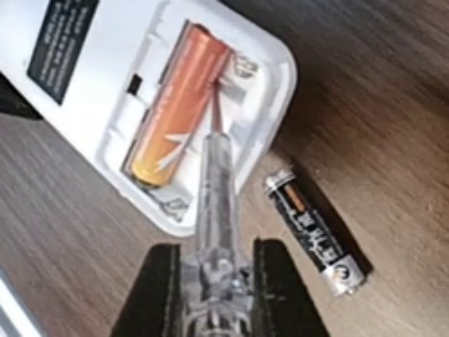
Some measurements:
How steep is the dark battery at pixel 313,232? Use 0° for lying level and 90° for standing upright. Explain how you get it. Ends: upper 273,173; lower 355,291
Axis, lower to upper (right, down, forward): x=-0.52, y=-0.82, z=0.22
Up: x=-0.47, y=0.03, z=-0.88
Result: 1°.
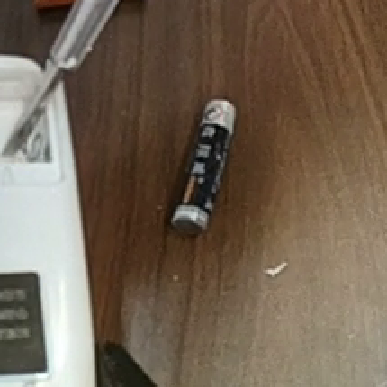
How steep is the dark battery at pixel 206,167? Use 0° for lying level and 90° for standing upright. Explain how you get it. Ends: upper 223,100; lower 187,234
Axis, lower to upper (right, down, forward): x=0.24, y=-0.85, z=0.47
Up: x=0.06, y=-0.48, z=-0.88
Result: 0°.
